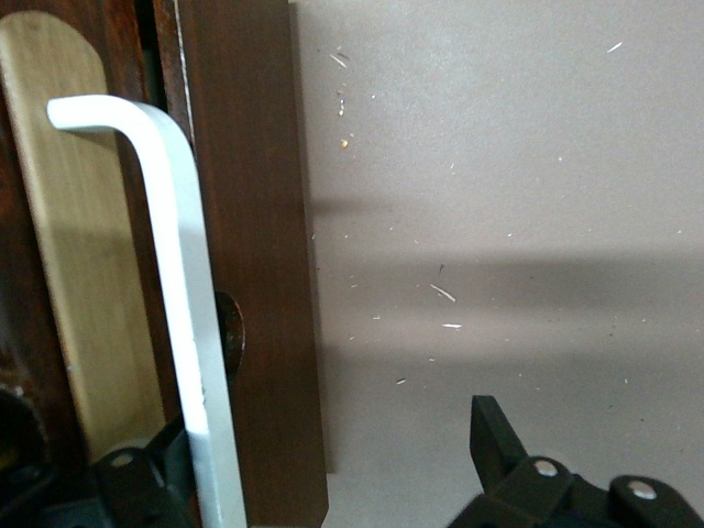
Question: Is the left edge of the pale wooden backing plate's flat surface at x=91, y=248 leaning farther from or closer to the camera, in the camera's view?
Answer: closer

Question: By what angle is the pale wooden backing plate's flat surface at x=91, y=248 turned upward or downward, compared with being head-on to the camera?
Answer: 3 degrees up

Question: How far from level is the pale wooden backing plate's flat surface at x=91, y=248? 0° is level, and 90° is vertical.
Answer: 89 degrees

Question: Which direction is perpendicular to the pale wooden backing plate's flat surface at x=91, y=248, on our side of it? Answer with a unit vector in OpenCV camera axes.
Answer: x=0.96, y=-0.02, z=-0.28

